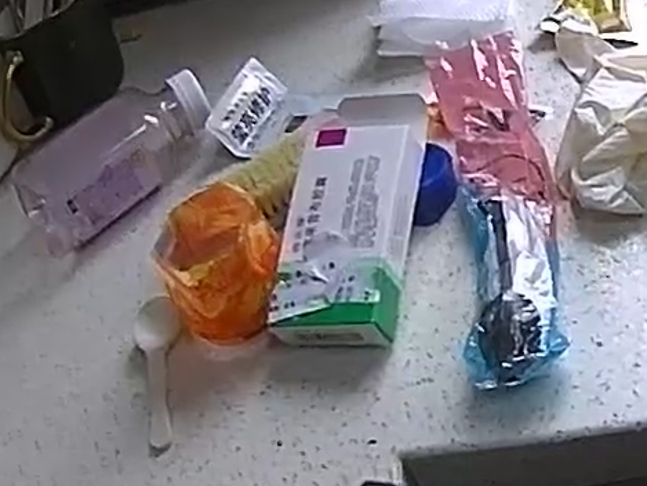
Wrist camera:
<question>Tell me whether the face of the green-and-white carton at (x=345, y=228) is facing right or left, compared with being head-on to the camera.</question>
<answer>Left.</answer>
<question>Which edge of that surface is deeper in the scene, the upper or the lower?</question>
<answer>Upper.</answer>
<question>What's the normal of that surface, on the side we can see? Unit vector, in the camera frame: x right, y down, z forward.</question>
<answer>[-0.38, -0.49, -0.78]</answer>
